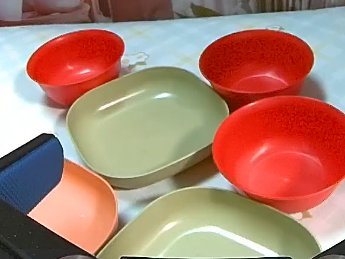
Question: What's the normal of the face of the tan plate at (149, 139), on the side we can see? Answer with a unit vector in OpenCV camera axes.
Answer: [-0.15, -0.71, -0.69]

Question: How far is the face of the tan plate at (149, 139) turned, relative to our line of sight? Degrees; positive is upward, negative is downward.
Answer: 45

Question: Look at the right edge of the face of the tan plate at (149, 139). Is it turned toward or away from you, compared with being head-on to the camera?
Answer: toward me

